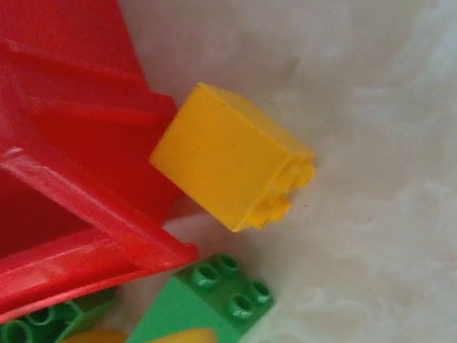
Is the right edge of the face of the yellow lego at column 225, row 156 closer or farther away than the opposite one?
Closer.
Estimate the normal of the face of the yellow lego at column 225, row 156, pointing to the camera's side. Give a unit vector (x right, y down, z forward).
(-0.42, 0.03, -0.91)
